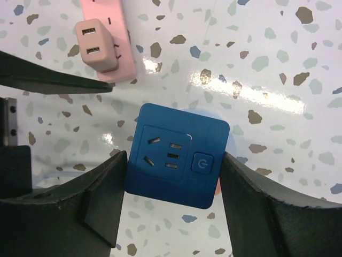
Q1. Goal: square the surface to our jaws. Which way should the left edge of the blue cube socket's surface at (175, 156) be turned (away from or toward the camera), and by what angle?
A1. turn it 2° away from the camera

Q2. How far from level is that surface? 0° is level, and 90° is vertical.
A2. 11°

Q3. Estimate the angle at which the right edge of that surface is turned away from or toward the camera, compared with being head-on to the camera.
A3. 1° away

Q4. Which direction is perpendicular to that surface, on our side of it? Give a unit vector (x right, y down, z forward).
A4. [0.01, -0.02, -1.00]

